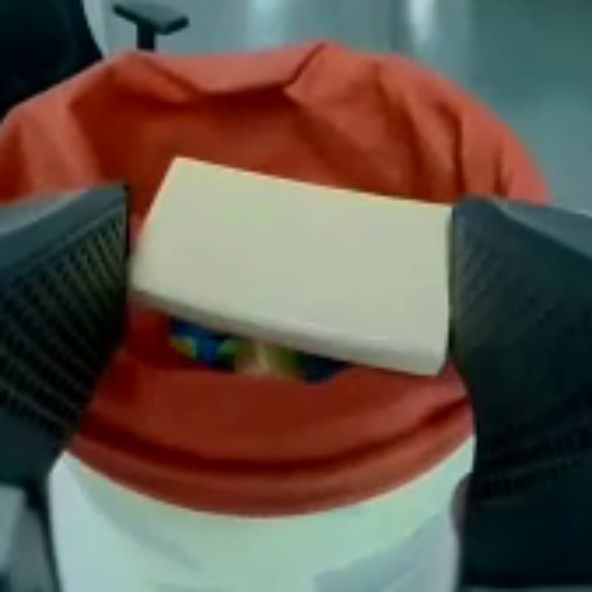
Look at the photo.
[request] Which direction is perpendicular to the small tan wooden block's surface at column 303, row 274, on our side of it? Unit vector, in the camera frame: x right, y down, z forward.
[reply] [-0.05, -0.11, -0.99]
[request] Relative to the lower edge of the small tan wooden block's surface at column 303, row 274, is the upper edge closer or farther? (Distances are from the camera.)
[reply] farther
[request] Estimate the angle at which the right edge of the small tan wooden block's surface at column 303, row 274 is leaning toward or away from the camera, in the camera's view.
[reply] toward by 2°
